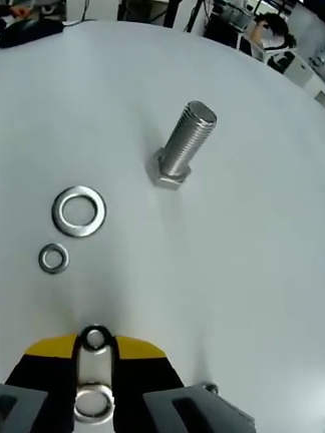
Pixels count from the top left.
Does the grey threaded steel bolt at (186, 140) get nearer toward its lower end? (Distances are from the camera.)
Nope
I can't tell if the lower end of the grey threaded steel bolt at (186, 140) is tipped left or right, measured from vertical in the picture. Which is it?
Left
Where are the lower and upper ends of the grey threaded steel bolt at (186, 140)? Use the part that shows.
(166, 177) and (204, 104)
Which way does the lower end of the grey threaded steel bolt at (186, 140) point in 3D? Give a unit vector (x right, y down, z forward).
(-0.32, 0.39, 0.86)
